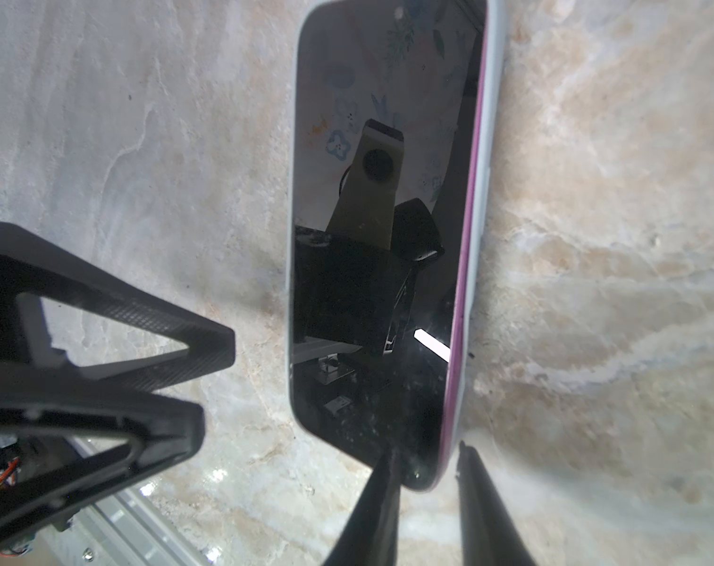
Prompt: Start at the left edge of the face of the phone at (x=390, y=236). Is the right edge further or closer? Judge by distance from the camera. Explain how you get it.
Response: Normal (right, down, forward): x=-0.51, y=0.11, z=-0.85
Result: Closer

